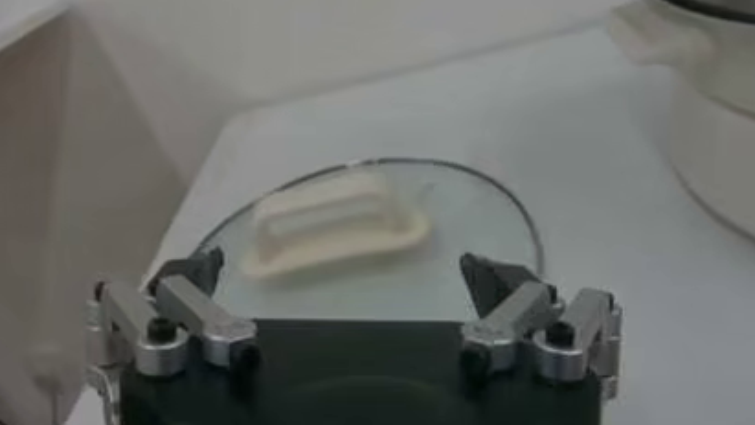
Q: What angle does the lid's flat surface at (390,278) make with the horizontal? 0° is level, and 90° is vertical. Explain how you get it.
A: Normal (right, down, forward): [-0.24, -0.78, -0.58]
Up: [-0.26, -0.78, -0.57]
Result: 1°
